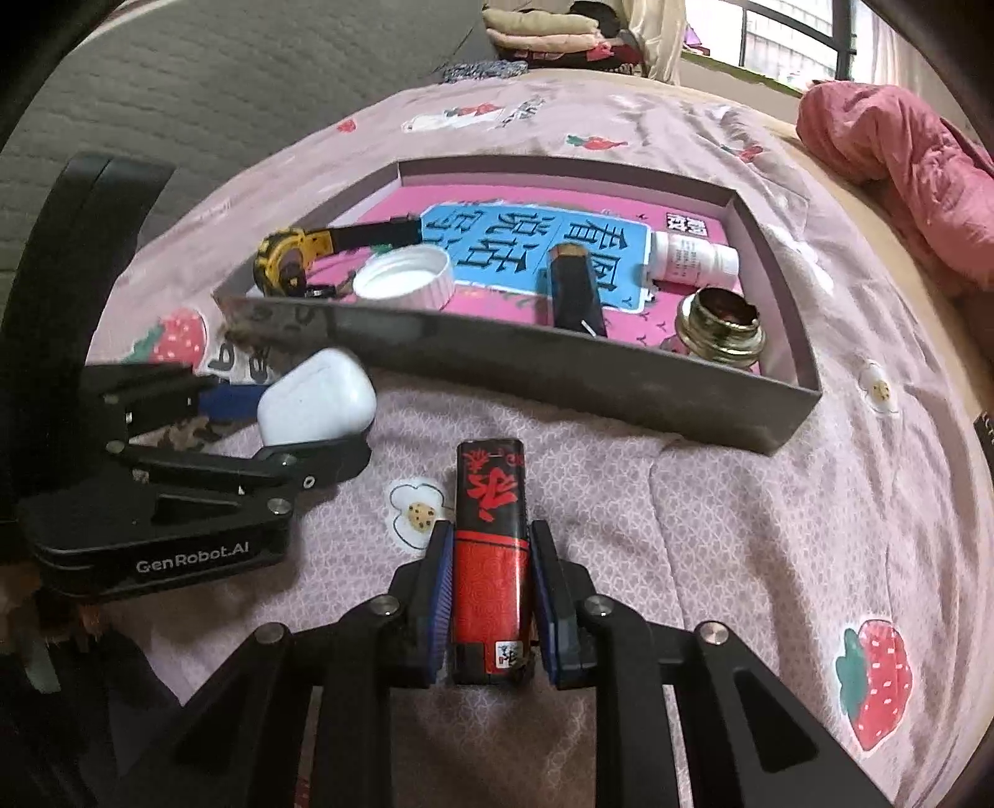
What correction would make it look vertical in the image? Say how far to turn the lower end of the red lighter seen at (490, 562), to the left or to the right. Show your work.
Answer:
Ends: lower (493, 684); upper (487, 439)
Result: turn it left by 1°
